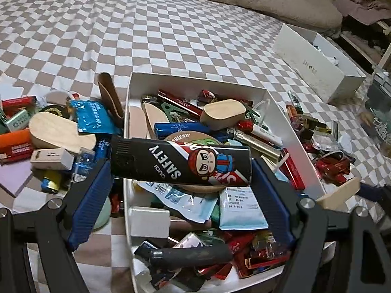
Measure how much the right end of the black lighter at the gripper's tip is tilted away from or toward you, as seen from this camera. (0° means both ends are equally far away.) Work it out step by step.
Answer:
Ends: right (252,169); left (108,154)
Axis, left to right (right, down, forward): x=0.99, y=0.09, z=0.07
Result: 1° away
